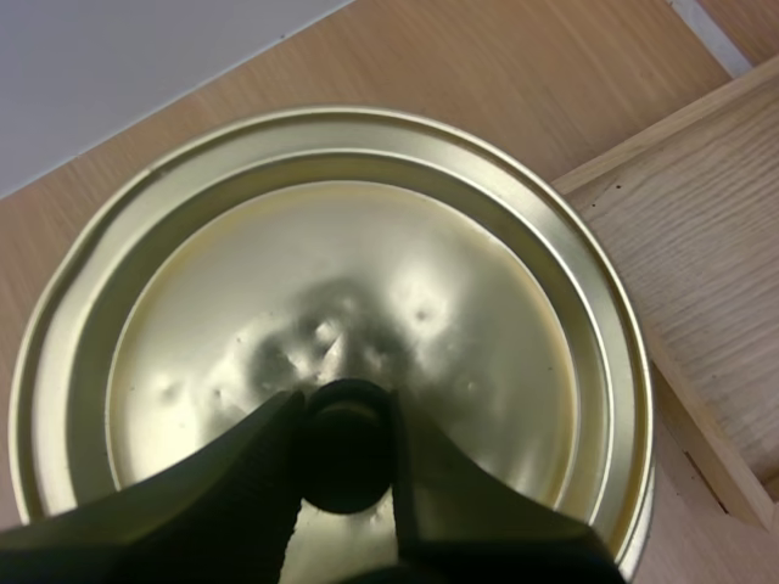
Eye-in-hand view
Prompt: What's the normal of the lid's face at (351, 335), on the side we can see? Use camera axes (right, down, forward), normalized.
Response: (0.02, -0.06, -1.00)

